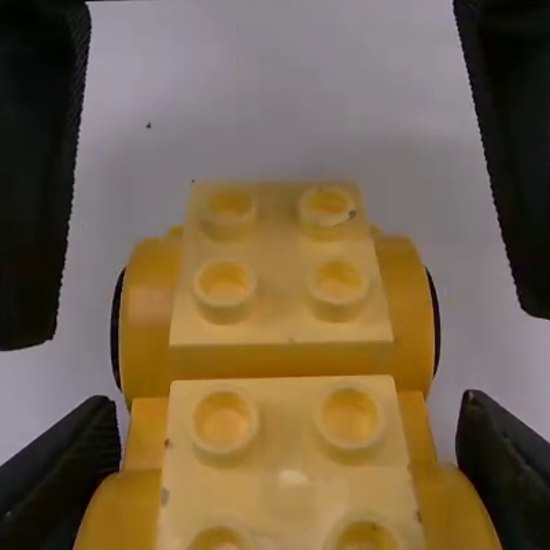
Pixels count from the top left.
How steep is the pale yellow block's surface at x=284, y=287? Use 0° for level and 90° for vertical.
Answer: 1 degree
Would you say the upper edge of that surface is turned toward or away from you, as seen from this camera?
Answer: Away
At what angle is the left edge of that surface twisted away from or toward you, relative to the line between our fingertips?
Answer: Toward by 2 degrees
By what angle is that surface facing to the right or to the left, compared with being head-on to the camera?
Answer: Right by 2 degrees
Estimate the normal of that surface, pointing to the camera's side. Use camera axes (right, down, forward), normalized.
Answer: [0.02, -0.58, -0.82]
